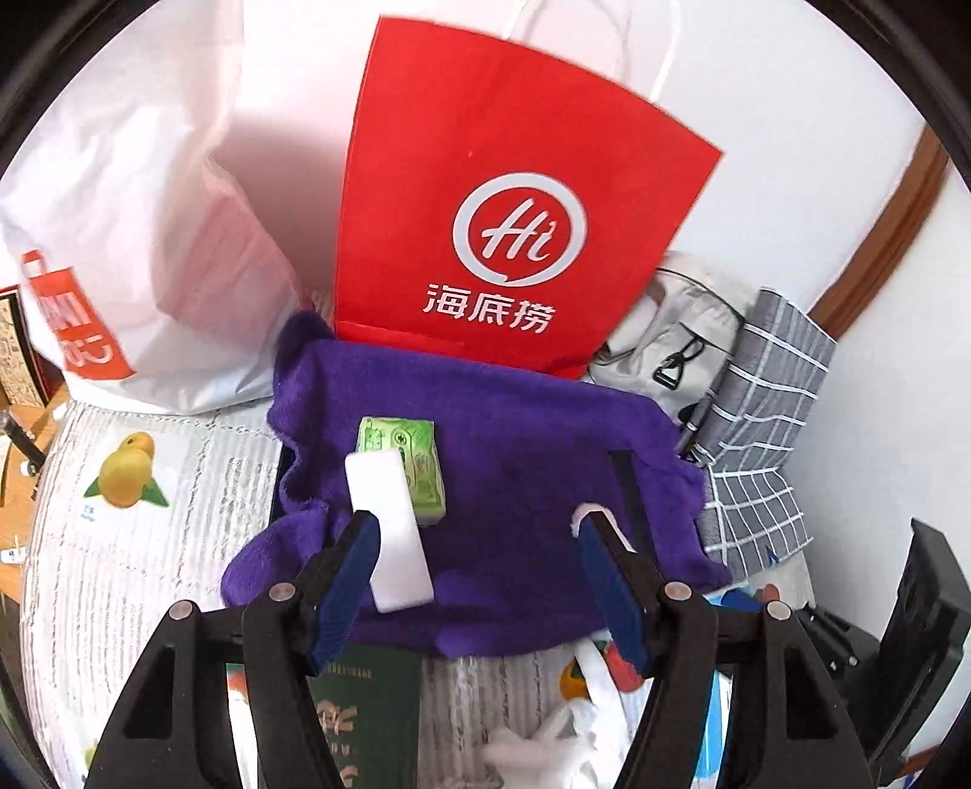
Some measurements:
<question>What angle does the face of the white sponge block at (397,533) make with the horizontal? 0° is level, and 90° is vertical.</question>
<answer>13°</answer>
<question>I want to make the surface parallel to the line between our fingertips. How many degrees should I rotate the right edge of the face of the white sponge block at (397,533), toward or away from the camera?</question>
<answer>turn it 16° toward the camera</answer>
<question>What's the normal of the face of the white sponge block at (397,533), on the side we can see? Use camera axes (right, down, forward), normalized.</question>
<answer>(0.31, -0.38, -0.87)</answer>
